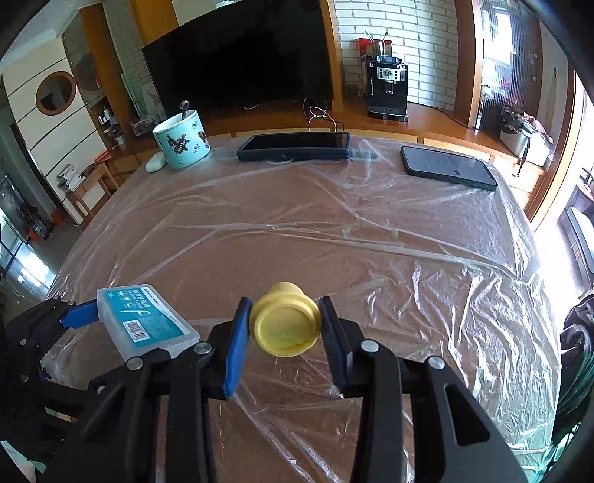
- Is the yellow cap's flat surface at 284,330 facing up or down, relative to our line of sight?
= down
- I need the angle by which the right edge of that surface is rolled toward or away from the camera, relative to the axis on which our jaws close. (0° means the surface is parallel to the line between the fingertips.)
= 1 degree toward
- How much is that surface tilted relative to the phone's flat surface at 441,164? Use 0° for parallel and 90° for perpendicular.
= 47 degrees
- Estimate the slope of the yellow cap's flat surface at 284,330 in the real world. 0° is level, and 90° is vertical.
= 46 degrees
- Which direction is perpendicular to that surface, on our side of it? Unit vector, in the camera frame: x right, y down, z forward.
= (0.04, 0.10, -0.99)
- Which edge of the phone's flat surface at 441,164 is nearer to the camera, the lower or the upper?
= lower
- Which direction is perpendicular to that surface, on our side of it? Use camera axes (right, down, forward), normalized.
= (-0.13, -0.64, -0.76)
